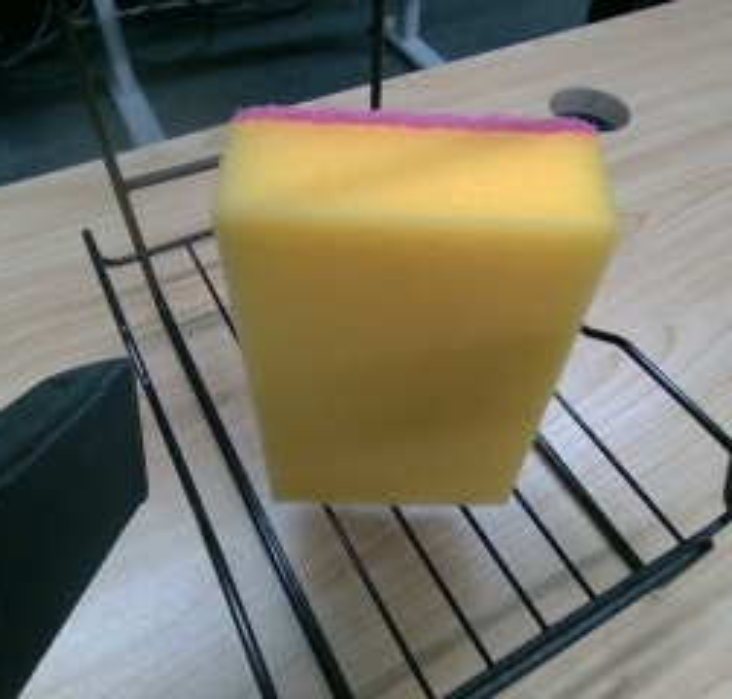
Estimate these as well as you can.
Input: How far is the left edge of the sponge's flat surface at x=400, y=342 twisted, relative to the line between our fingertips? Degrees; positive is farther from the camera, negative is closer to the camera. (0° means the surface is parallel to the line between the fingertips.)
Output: 1
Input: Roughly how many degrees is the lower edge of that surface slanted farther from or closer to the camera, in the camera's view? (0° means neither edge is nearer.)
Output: farther from the camera by 50°
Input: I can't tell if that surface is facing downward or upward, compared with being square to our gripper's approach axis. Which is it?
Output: downward
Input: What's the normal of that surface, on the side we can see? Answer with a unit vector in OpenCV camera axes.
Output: (-0.02, 0.77, -0.63)
